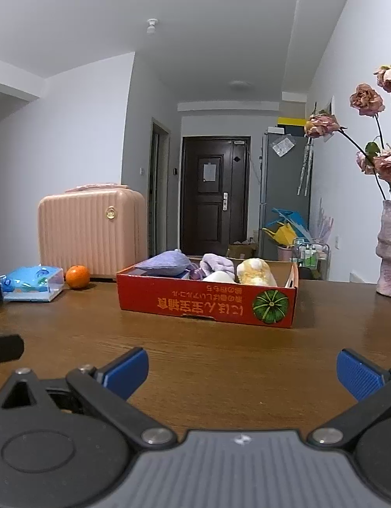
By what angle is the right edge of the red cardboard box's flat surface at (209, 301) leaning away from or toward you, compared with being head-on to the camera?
16 degrees toward me
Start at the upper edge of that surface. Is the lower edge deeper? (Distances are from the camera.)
yes
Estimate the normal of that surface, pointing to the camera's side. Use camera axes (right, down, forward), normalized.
x=-0.31, y=0.21, z=-0.93
